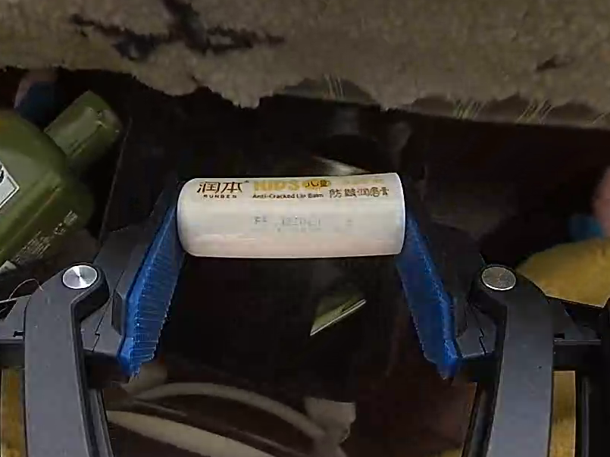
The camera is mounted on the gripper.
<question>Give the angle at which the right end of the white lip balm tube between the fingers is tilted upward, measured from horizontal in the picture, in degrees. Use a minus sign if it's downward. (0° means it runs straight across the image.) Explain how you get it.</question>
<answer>Ends: right (405, 216); left (177, 216)
Result: 0</answer>
